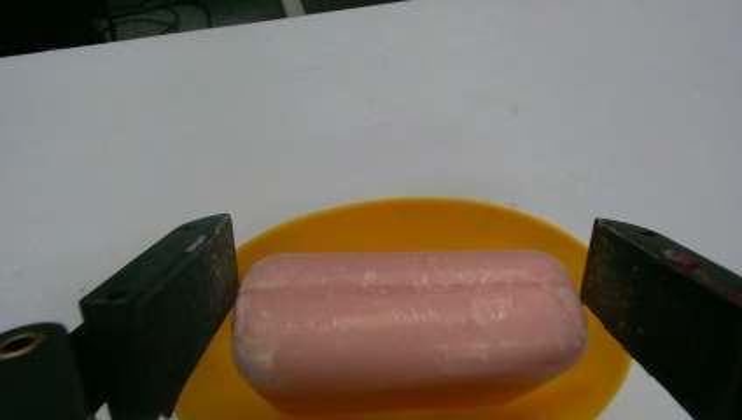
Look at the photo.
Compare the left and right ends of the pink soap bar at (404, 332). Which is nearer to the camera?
The left end
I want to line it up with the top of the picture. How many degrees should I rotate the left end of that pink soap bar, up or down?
Turn it up by 5 degrees
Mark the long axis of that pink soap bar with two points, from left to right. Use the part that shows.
(233, 345) and (584, 317)
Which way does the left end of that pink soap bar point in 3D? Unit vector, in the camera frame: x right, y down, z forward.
x=-1.00, y=0.05, z=-0.07
